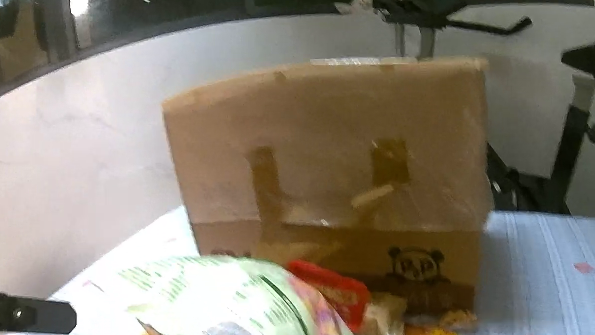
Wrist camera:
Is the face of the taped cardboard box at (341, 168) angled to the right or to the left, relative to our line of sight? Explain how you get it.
Normal (right, down, forward): [-0.42, 0.28, -0.86]
Result: left
